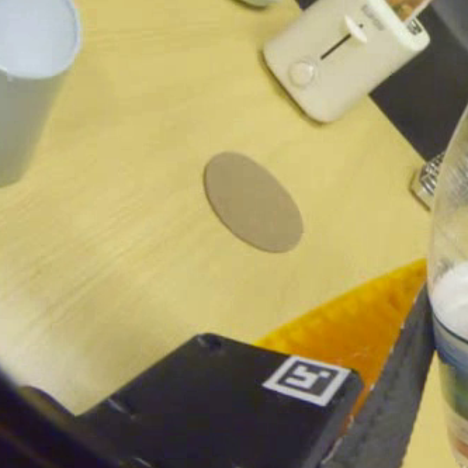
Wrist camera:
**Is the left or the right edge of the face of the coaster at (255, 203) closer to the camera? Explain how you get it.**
Normal (right, down, forward): x=0.56, y=-0.47, z=-0.68
Result: the left edge

